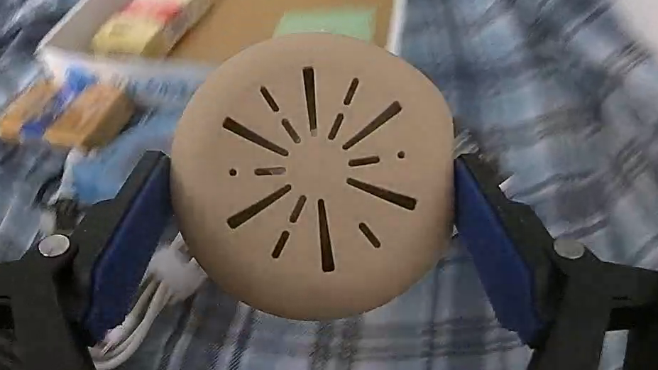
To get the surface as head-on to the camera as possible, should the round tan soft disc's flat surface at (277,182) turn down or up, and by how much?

Turn it 10° down.

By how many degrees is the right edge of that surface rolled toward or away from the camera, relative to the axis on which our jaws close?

2° toward.

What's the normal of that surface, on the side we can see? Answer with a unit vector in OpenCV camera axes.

[0.01, -0.17, -0.99]

